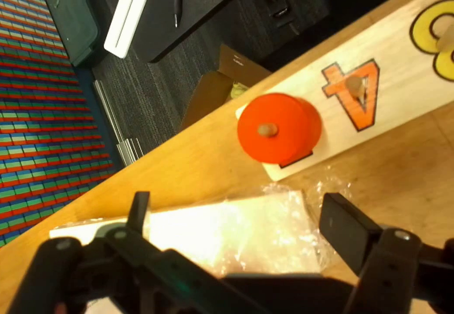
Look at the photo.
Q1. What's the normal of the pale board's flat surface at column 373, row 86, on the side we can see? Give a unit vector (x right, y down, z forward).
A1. x=-0.36, y=0.09, z=-0.93

